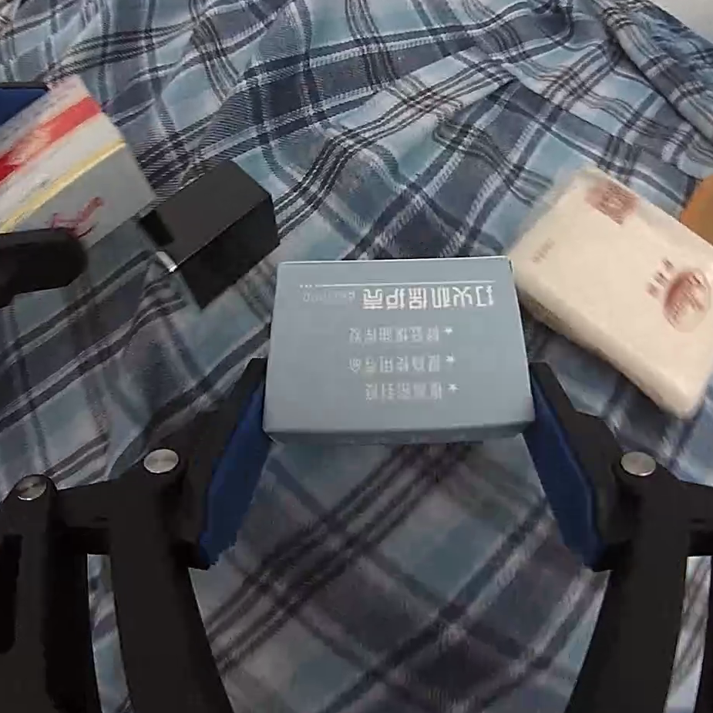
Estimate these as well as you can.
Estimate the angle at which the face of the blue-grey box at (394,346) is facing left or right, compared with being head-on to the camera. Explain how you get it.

Normal (right, down, forward): (-0.10, -0.38, -0.92)
Result: Left by 2°.

